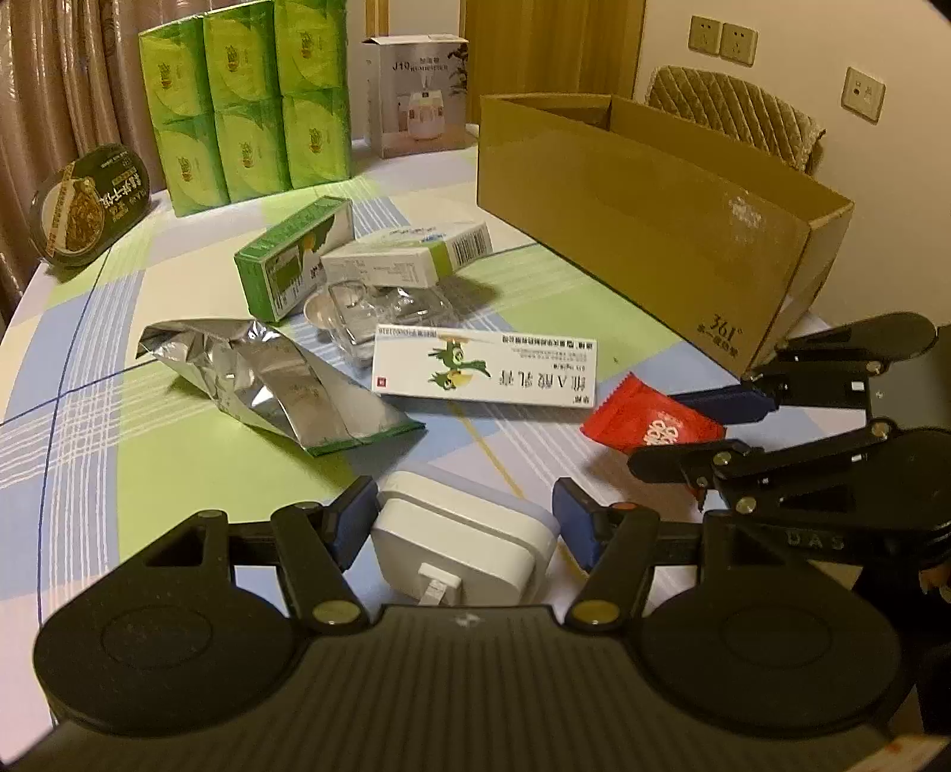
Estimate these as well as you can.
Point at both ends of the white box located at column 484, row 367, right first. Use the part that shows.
column 596, row 379 and column 373, row 356

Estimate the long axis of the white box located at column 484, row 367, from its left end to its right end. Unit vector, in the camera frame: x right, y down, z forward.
(0.99, 0.10, -0.01)

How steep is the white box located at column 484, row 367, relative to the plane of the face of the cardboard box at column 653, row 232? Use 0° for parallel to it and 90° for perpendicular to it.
49 degrees

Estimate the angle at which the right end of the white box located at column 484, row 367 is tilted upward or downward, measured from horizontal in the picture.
6 degrees downward

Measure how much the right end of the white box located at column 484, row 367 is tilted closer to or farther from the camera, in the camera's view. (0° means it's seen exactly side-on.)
0 degrees

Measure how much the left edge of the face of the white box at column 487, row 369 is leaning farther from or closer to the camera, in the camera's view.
1 degree closer to the camera

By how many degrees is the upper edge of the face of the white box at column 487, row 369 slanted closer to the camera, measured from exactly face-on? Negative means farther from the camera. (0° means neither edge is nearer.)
-3

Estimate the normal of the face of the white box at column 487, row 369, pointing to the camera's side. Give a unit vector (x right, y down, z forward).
(-0.01, -0.02, -1.00)

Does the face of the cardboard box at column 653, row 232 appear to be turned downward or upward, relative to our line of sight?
downward

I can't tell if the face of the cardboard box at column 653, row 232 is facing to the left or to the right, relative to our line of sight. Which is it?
to the left

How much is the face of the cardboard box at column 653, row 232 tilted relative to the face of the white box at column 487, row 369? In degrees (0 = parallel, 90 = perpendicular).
66 degrees

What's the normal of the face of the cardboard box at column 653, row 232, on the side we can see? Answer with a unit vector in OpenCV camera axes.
(-0.81, 0.42, -0.41)

